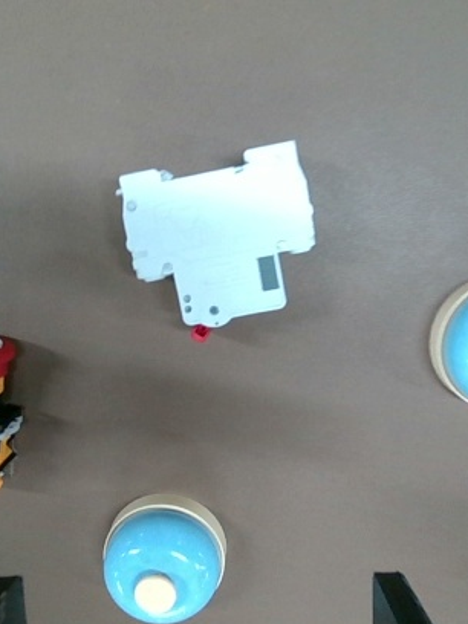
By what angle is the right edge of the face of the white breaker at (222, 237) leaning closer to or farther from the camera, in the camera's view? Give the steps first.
Normal (right, down, forward): x=-0.04, y=0.14, z=-0.99
Result: Closer by 4°.

